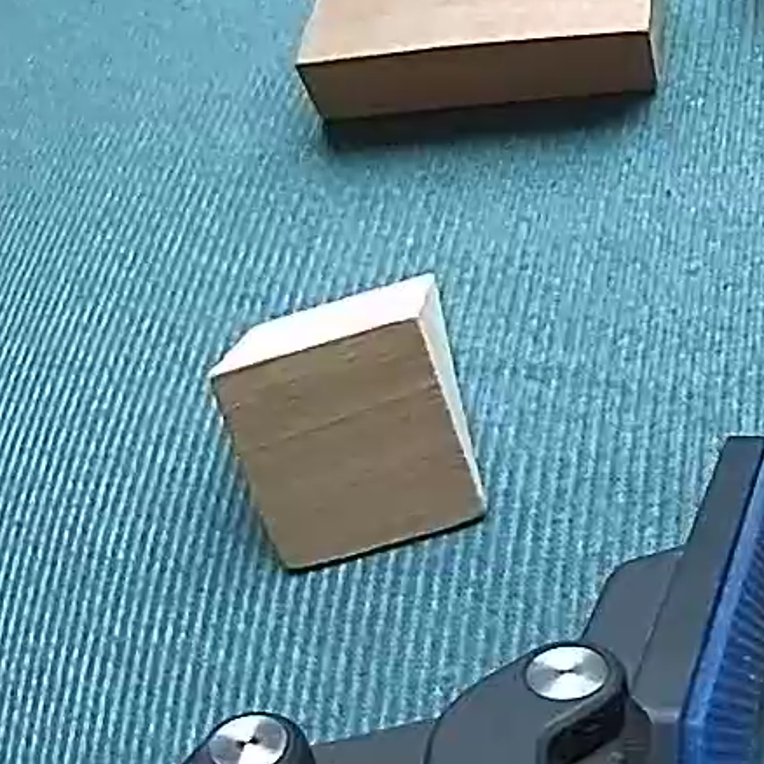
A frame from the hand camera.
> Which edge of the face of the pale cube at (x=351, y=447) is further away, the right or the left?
the left edge
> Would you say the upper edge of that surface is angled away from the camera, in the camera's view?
no
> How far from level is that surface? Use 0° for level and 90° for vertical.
44 deg
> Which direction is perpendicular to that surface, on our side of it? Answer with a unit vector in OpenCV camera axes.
(-0.14, 0.24, -0.96)
